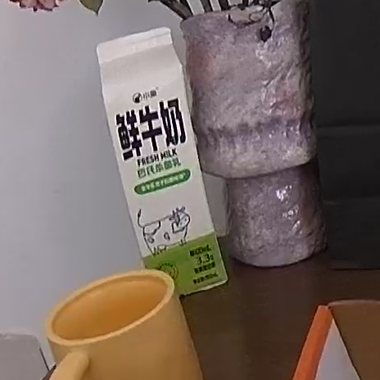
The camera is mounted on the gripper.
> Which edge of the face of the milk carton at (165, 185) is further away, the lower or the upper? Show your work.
Normal (right, down, forward): (0.15, 0.19, -0.97)
Result: Lower.
